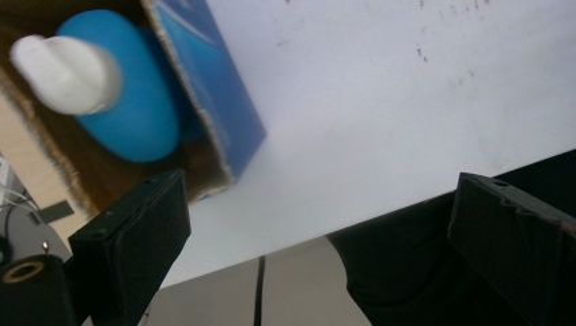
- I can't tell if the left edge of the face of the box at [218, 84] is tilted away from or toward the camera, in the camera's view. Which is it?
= Toward the camera
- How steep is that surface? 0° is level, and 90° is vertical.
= 89 deg
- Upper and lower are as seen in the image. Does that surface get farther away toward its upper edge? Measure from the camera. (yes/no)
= Yes
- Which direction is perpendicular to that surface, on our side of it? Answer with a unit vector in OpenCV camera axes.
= (0.93, -0.36, -0.12)
